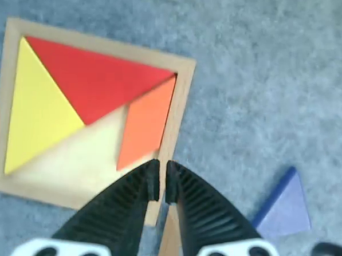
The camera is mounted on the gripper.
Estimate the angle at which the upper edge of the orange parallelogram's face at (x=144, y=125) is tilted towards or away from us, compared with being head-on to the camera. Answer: Towards by 12 degrees
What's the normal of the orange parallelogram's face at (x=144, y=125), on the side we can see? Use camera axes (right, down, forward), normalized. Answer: (-0.01, 0.21, -0.98)
